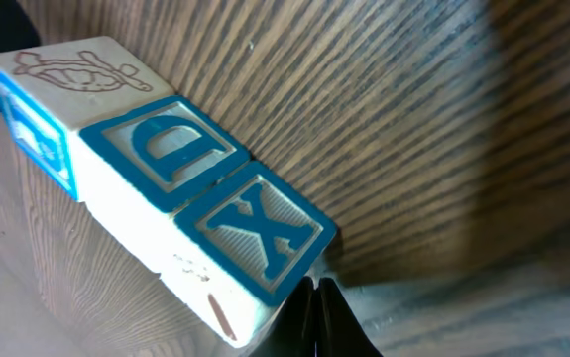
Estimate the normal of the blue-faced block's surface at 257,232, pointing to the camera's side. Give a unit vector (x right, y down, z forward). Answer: [0.33, -0.58, -0.74]
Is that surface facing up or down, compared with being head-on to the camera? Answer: Up.
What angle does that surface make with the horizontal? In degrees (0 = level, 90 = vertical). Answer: 88°.
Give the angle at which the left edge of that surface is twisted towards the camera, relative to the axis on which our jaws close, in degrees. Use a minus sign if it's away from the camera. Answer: 24
